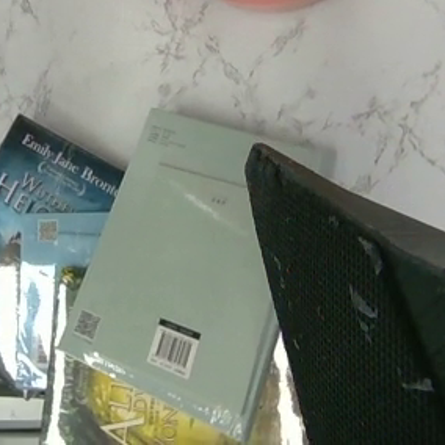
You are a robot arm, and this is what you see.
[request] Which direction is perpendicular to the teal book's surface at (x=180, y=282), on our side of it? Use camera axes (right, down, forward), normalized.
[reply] [-0.17, -0.24, -0.96]
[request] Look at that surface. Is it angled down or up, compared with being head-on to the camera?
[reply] Up.
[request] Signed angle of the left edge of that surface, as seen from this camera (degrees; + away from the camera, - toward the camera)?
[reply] 13
